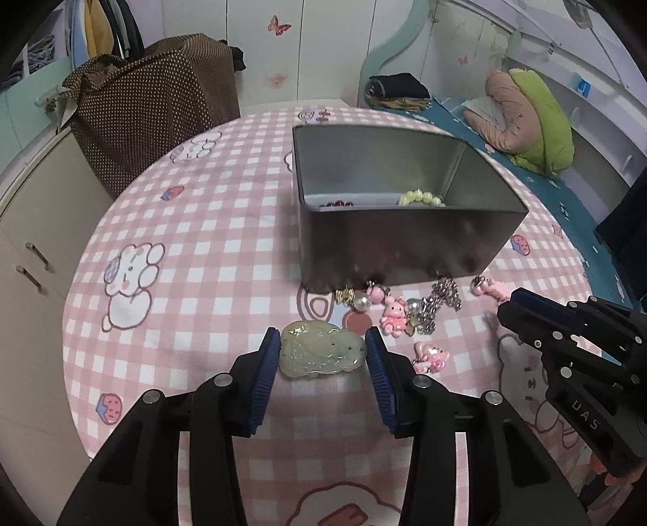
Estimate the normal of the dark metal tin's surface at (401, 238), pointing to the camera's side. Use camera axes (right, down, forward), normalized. x=0.14, y=0.80, z=-0.59
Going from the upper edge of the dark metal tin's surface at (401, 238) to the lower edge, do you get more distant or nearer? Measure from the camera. more distant
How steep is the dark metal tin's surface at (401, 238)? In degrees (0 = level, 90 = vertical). 90°
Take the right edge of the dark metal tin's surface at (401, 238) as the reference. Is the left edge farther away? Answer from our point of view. nope
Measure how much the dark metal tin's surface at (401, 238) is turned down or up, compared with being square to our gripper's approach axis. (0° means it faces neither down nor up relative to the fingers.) down by 40°
